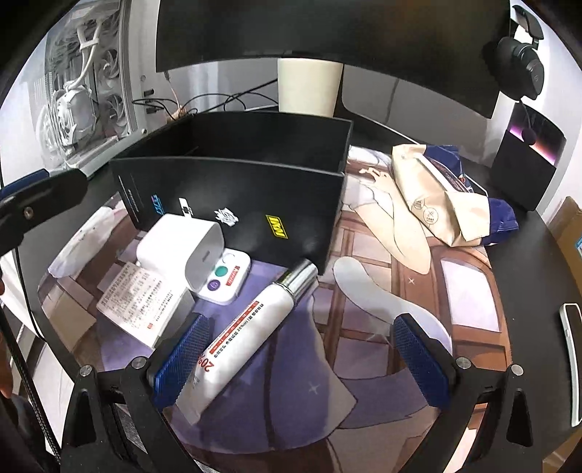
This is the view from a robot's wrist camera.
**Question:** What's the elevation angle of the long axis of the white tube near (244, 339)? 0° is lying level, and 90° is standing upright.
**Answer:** 2°

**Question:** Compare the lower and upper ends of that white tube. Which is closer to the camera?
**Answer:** lower

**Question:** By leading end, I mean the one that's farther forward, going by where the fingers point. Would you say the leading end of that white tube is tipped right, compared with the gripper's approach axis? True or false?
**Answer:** true

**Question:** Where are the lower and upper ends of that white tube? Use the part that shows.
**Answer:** (178, 413) and (310, 262)

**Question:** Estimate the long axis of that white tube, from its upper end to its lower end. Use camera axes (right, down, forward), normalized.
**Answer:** x=-0.59, y=0.57, z=-0.57

